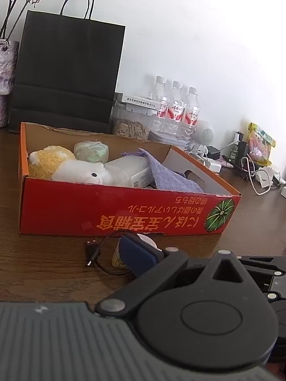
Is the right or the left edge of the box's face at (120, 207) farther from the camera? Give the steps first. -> Normal (right, down, forward): (0.41, 0.53, -0.74)
Result: the right edge
